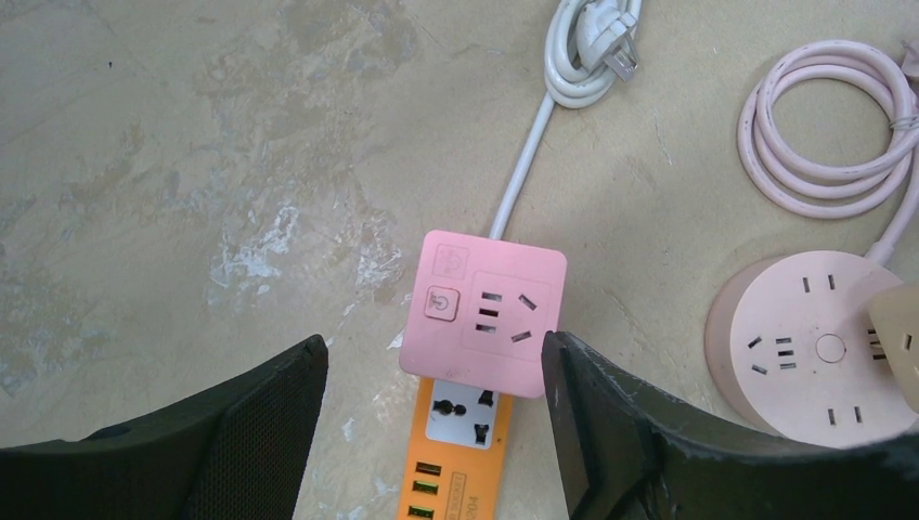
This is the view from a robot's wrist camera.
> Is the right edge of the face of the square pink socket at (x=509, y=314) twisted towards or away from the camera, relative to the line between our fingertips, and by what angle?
towards by 4°
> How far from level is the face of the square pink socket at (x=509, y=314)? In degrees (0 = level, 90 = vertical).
1°
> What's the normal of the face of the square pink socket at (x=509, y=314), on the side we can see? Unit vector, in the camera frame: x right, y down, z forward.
(-0.07, -0.15, -0.99)
